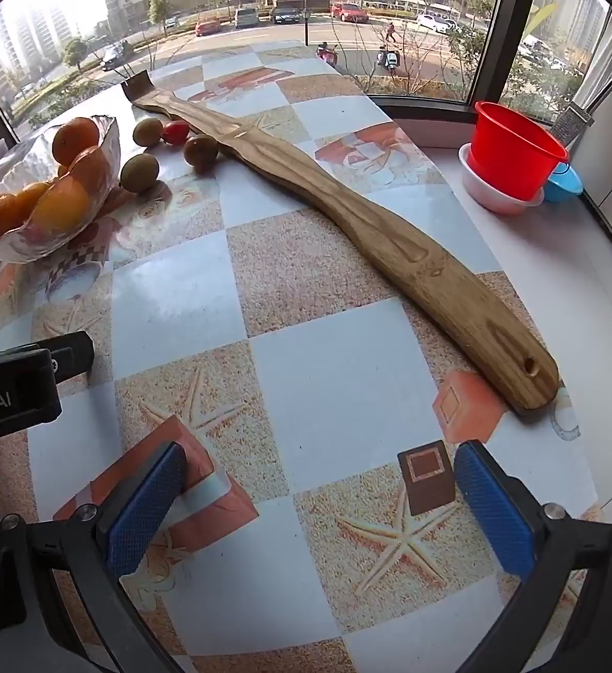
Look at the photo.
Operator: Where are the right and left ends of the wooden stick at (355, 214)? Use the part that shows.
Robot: (551, 400) and (122, 85)
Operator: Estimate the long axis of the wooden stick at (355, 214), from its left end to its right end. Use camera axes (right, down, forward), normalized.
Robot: [0.65, 0.68, -0.32]
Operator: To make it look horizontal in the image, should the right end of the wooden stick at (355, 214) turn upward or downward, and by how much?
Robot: Turn it up by 36 deg.
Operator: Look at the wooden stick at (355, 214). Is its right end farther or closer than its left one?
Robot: Closer.
